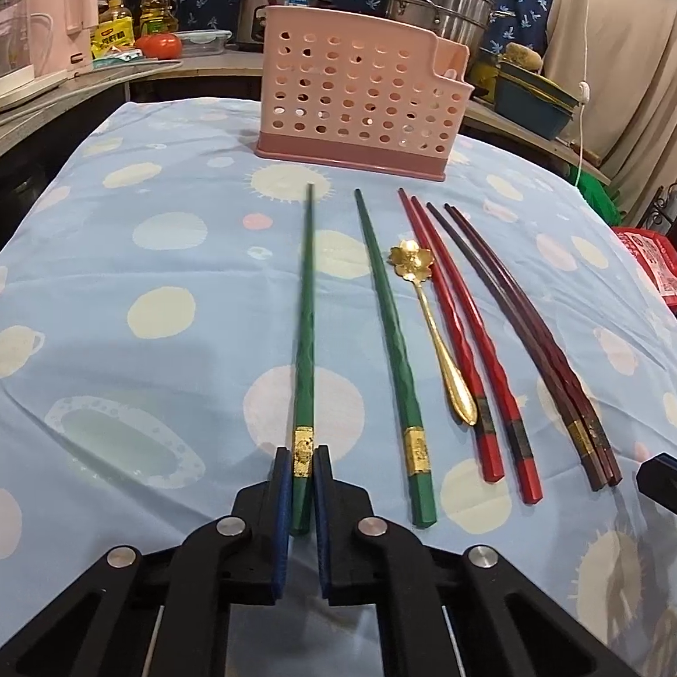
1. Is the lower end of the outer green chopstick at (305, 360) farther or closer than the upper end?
closer
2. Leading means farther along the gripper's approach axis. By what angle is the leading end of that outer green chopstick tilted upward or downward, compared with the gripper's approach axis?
up by 38 degrees
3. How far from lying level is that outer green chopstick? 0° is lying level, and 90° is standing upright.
2 degrees
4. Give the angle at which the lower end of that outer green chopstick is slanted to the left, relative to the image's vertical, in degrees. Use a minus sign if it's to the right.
2
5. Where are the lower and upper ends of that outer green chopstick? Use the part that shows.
(299, 535) and (310, 184)
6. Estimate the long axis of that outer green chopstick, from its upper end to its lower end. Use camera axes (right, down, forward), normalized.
[0.03, 0.75, -0.66]
